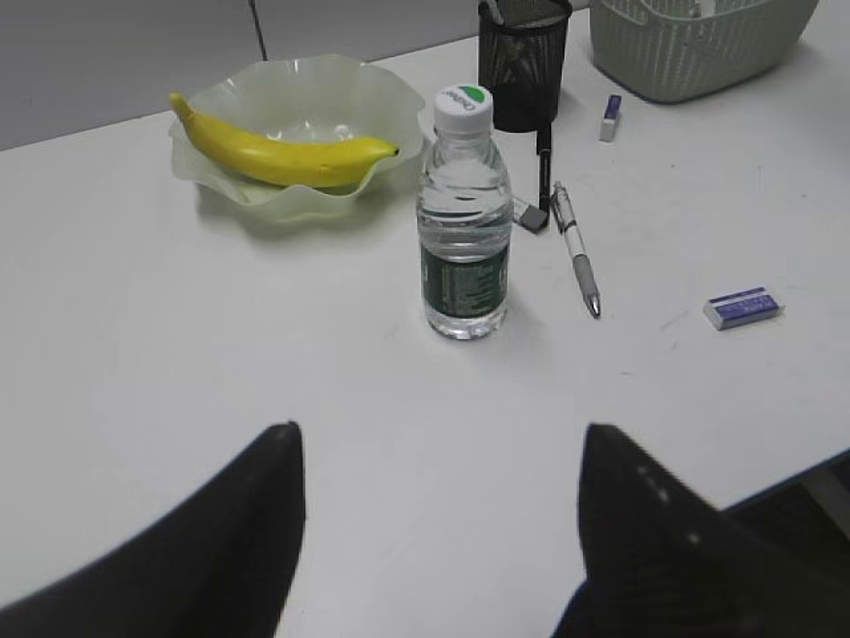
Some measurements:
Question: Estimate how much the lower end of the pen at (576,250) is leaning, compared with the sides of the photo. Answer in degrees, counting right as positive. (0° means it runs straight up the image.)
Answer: 18

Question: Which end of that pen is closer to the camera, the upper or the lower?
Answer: Lower

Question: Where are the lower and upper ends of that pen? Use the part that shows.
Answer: (598,318) and (553,182)

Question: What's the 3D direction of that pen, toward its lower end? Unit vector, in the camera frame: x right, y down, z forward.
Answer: [0.07, 0.76, -0.65]

